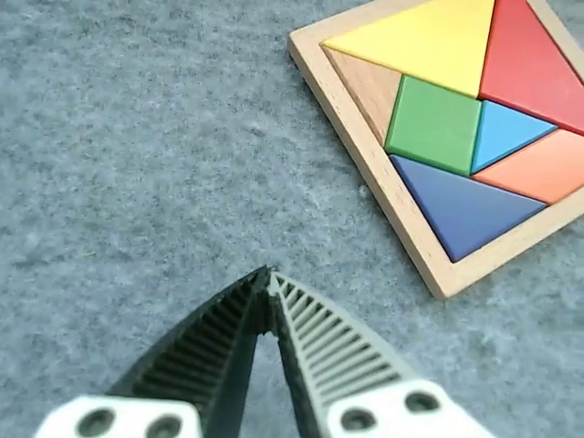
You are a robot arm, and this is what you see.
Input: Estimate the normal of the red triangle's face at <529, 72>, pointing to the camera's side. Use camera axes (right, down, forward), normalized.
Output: x=0.15, y=-0.27, z=-0.95
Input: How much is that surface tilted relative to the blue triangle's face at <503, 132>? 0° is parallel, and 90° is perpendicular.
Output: 1 deg.
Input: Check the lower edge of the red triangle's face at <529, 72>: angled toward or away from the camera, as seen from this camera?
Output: Toward.
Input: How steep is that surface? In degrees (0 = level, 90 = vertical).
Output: 1 deg.
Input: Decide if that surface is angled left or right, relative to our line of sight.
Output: Right.
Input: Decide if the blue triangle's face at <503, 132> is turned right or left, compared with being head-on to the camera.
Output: Right.
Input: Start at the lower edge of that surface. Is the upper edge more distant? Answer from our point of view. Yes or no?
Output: Yes.
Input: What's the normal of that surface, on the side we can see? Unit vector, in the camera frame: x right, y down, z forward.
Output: x=0.16, y=-0.25, z=-0.96
